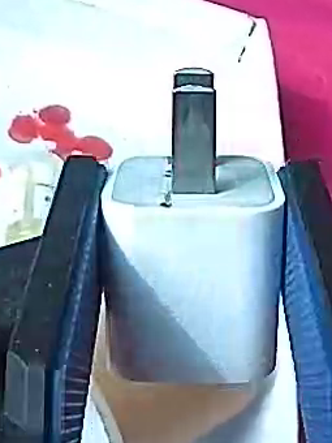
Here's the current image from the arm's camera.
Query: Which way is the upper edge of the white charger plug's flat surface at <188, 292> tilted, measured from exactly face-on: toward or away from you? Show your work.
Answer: Normal (right, down, forward): x=-0.03, y=0.32, z=-0.95
Result: Toward.
